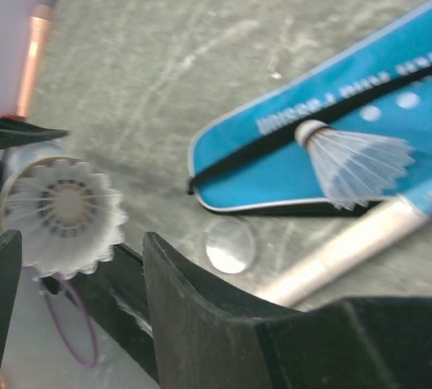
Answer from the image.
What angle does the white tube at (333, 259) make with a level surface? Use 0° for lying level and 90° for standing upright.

5 deg

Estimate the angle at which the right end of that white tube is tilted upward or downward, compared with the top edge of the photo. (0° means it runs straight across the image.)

34 deg upward

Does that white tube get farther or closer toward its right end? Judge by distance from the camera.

Closer

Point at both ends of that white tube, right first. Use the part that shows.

(413, 205) and (264, 306)

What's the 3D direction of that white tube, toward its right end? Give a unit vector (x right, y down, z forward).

[0.63, -0.68, -0.39]

